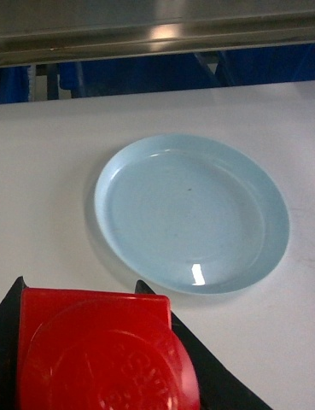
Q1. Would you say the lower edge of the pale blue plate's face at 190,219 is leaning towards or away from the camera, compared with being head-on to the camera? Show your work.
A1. Normal (right, down, forward): [0.20, -0.53, -0.83]
Result: Towards the camera.

